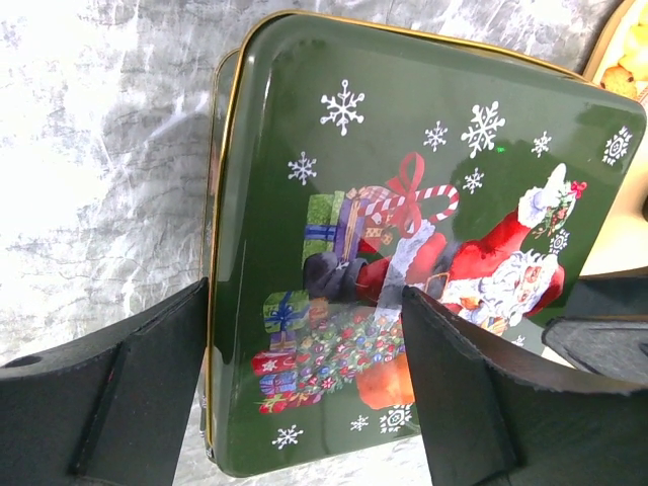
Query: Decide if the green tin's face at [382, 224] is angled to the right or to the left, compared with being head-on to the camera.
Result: right
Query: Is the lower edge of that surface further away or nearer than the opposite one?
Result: further away
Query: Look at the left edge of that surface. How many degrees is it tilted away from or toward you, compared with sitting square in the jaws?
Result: toward by 23 degrees
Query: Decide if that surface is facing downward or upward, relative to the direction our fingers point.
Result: up
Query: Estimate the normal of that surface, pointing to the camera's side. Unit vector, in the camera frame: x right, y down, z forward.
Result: (0.38, 0.41, -0.83)
